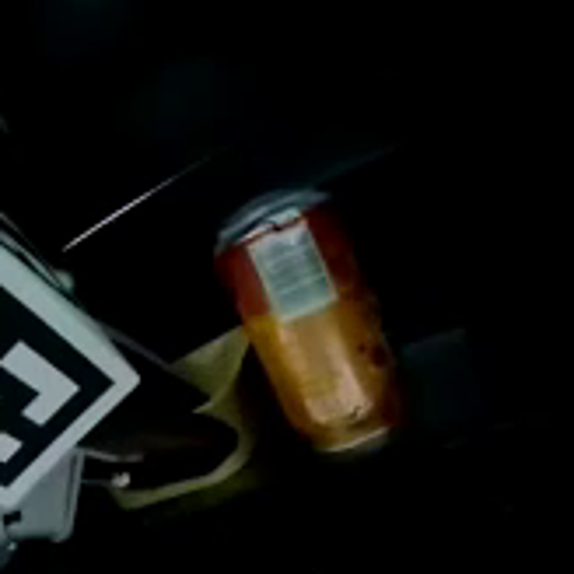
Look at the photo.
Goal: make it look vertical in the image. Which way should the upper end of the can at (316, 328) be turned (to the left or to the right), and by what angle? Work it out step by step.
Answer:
Ends: upper (260, 201); lower (364, 452)
Result: turn it to the right by 22°
